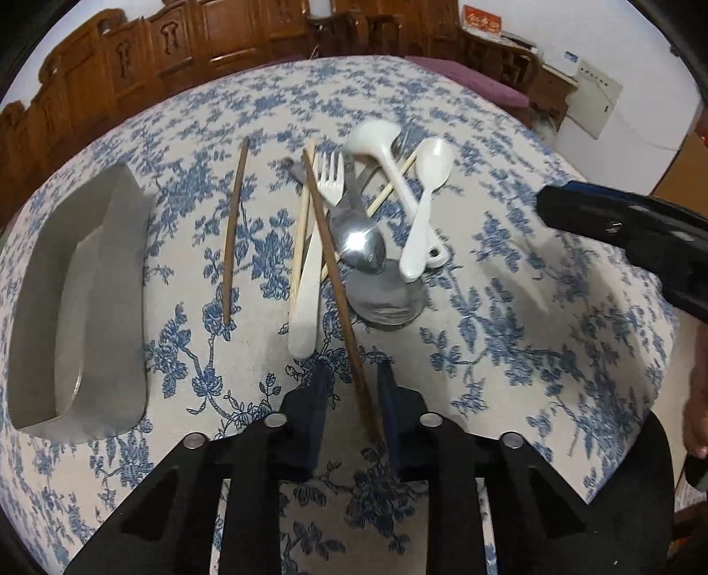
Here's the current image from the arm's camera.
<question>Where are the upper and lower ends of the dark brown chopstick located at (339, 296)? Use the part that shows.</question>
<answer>(305, 150) and (375, 442)</answer>
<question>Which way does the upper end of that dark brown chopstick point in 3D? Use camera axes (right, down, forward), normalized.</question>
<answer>[-0.24, -0.87, 0.43]</answer>
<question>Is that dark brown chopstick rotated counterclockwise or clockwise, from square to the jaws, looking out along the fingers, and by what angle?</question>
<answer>17° counterclockwise</answer>
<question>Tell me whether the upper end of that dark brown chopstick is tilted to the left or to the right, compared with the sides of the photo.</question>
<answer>To the left</answer>
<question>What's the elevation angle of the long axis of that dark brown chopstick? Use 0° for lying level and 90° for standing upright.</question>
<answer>3°</answer>
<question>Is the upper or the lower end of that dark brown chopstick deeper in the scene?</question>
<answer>The upper end</answer>
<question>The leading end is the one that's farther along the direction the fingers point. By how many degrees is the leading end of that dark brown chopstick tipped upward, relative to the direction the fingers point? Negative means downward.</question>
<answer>51</answer>
